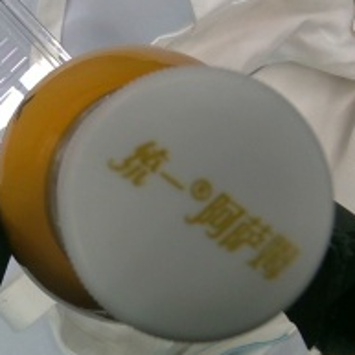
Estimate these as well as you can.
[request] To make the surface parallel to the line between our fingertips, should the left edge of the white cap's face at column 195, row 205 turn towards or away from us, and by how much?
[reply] Turn it 2° away from us
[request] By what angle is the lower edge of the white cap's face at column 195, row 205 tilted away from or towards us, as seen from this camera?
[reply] 4° away
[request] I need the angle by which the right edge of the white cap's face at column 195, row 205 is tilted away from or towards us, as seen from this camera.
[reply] 17° away
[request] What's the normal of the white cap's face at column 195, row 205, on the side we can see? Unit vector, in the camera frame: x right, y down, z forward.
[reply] x=0.25, y=0.00, z=-0.97
